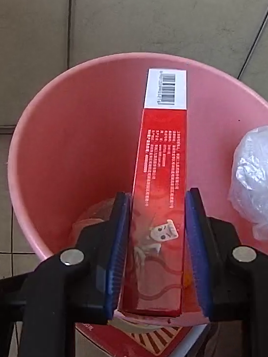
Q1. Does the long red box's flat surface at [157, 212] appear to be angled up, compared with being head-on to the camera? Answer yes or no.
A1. Yes

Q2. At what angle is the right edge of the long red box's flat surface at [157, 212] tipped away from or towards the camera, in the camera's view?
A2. Towards by 2°

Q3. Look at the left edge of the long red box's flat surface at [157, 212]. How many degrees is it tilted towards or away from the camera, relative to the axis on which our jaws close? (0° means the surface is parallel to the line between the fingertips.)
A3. Away by 2°

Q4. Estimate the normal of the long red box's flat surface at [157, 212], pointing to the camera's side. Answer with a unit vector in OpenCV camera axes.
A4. x=-0.10, y=-0.50, z=-0.86

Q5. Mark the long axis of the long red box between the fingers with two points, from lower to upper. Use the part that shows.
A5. [150, 316] and [167, 69]

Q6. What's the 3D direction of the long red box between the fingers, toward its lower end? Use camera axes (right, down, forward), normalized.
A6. x=-0.11, y=0.86, z=-0.49

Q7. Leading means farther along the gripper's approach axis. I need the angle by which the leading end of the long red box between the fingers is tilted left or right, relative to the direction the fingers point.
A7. Right by 5°

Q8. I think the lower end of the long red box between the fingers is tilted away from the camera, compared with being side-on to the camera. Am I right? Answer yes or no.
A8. No

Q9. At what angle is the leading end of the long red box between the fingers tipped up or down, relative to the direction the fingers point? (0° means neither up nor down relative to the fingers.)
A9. Up by 35°

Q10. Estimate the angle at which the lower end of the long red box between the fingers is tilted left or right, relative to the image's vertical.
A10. Left by 4°

